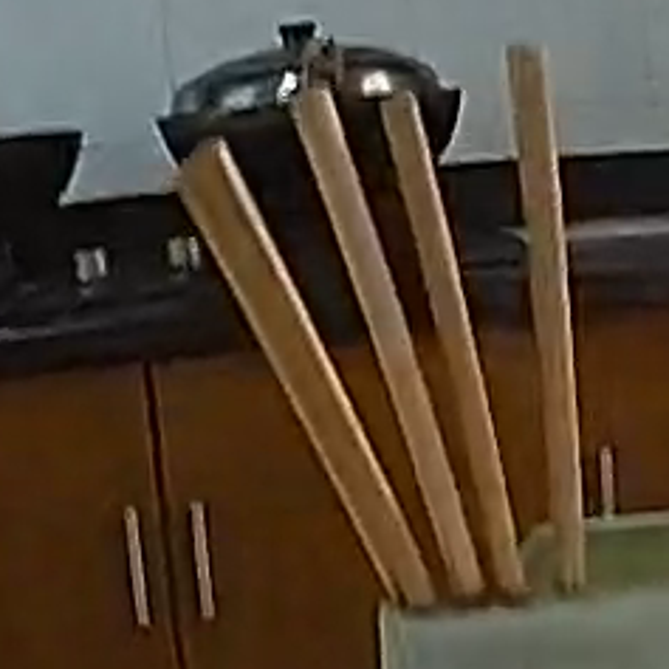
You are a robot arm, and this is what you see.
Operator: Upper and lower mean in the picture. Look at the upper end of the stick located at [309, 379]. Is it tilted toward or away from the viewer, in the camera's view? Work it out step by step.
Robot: Ends: upper [192, 151]; lower [420, 610]
Axis, lower to upper (right, down, forward): x=-0.39, y=-0.82, z=-0.41
Result: Toward the viewer
